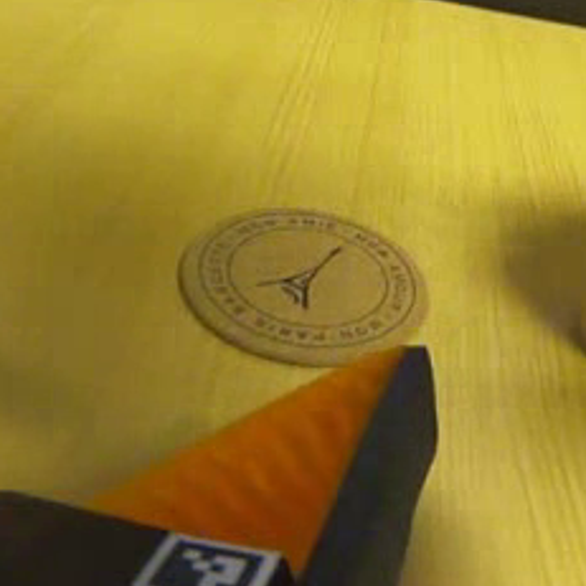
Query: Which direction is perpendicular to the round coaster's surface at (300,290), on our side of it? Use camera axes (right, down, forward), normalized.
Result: [0.09, -0.68, -0.73]
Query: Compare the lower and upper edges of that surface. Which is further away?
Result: upper
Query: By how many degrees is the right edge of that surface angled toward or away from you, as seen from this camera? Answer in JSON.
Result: {"direction": "away", "degrees": 8}
